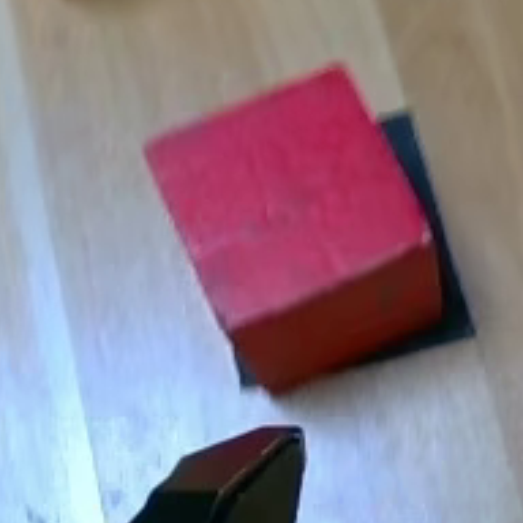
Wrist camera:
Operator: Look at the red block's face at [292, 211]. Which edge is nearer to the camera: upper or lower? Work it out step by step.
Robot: Normal (right, down, forward): [-0.18, -0.44, -0.88]
Result: Lower
